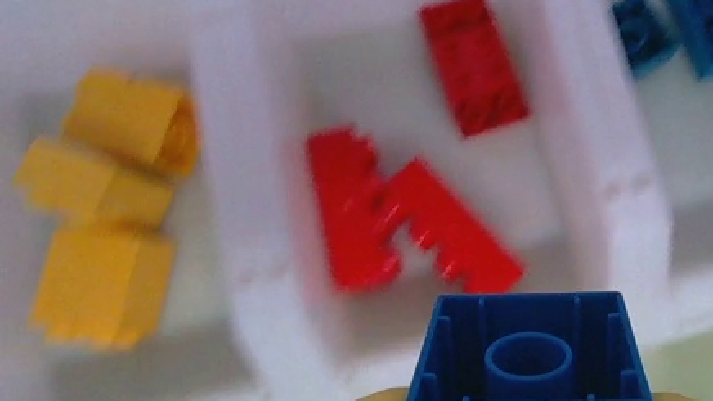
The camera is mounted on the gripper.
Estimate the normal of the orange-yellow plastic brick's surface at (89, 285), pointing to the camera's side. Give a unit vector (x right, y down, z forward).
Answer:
x=-0.15, y=-0.18, z=-0.97
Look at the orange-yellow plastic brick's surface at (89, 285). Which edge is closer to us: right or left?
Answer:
The right edge.
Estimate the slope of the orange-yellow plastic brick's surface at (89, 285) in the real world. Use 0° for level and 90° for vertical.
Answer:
2 degrees.
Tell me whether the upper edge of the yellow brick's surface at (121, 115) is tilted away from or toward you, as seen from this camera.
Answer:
Away from me.
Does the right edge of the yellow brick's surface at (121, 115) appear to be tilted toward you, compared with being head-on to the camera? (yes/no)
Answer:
Yes.
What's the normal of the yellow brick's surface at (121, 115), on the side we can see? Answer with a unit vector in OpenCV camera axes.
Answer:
x=-0.19, y=-0.19, z=-0.96
